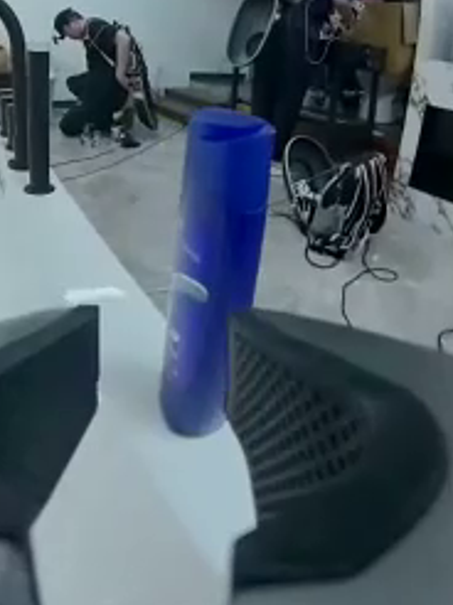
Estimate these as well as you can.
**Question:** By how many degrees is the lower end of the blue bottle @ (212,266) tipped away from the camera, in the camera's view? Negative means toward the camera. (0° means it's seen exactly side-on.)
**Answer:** 41

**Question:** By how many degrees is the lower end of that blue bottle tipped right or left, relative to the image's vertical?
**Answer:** Left by 11 deg

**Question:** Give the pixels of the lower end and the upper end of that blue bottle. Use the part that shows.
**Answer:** (176,434) and (238,110)

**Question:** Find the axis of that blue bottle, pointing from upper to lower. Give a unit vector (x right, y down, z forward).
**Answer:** (-0.18, 0.76, 0.62)

